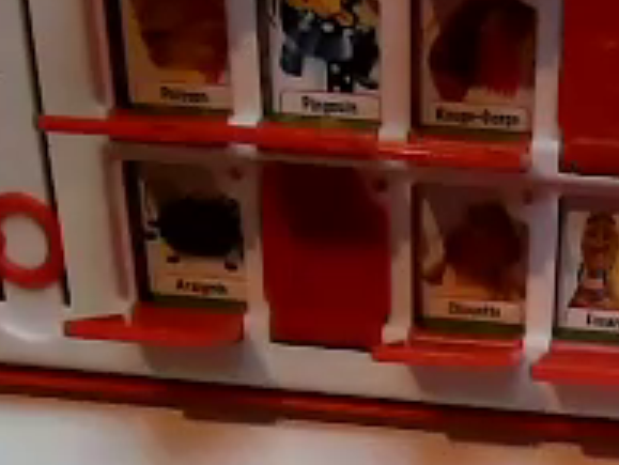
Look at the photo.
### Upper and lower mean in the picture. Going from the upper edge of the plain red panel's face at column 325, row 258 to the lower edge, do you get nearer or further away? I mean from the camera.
Further away.

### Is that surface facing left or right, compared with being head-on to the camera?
Left.

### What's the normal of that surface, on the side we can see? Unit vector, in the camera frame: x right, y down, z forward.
[-0.28, 0.19, -0.94]

